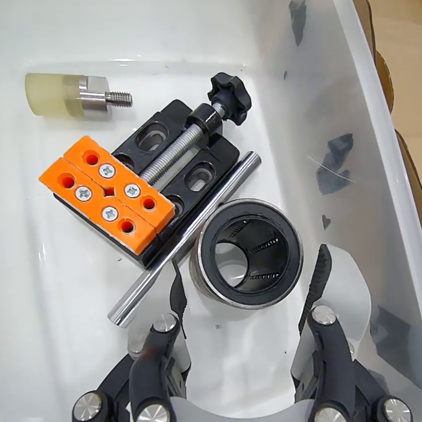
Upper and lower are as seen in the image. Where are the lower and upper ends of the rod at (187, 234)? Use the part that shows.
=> (111, 322) and (257, 154)
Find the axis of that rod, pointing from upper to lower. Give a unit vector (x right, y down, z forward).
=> [-0.64, 0.74, -0.22]
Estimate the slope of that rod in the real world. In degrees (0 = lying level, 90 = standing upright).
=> 4 degrees.
